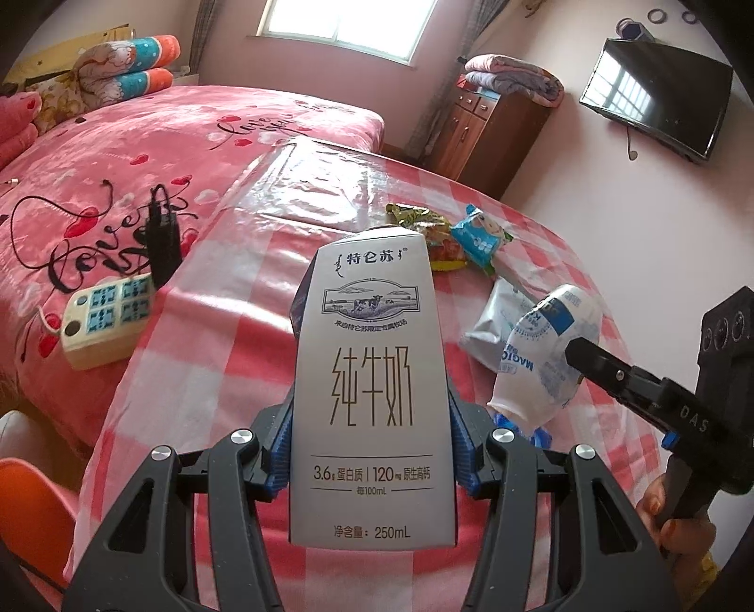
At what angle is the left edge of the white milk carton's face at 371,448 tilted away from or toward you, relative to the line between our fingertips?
away by 2 degrees
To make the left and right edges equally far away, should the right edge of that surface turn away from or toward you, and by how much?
turn it away from me by 1 degree
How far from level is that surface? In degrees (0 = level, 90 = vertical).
24 degrees
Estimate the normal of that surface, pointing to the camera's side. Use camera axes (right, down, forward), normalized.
(-0.01, -0.44, -0.90)
